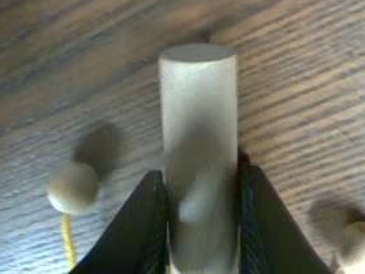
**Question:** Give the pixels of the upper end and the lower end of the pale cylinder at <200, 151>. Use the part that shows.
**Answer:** <198, 44> and <202, 272>

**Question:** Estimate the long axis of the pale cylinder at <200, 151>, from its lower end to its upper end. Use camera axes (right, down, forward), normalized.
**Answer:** [-0.02, -0.96, -0.28]

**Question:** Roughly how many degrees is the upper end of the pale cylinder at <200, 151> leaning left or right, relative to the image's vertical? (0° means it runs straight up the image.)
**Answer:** 1 degree left

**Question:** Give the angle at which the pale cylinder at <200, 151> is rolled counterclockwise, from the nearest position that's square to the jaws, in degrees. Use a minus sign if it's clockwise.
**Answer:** 2

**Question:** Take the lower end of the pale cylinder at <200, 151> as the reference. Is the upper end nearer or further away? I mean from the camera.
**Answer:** nearer

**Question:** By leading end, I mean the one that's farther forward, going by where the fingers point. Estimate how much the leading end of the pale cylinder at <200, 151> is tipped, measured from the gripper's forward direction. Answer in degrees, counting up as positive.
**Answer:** 69

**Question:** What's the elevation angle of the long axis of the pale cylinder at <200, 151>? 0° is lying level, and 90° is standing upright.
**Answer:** 6 degrees

